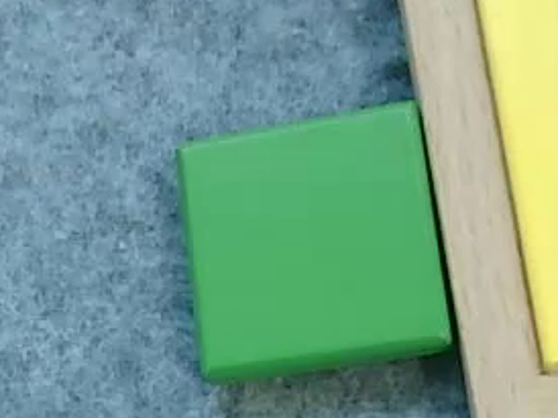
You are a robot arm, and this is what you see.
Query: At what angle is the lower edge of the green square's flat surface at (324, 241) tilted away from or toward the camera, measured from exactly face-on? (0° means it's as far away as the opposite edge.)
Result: toward by 18°
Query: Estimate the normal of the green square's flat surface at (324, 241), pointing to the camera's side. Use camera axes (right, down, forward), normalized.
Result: [-0.11, -0.33, -0.94]
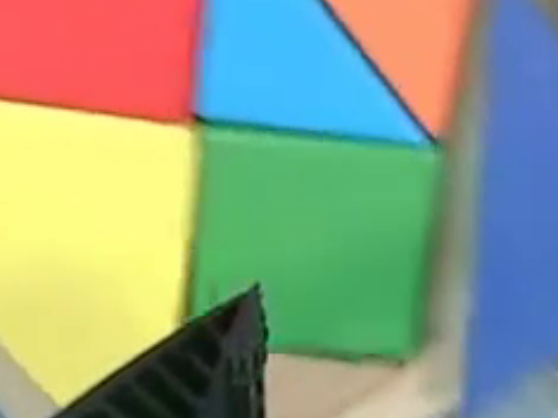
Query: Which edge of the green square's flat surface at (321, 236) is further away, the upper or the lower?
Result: lower
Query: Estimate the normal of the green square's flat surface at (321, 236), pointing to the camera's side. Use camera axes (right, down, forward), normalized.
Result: [-0.12, 0.37, -0.92]
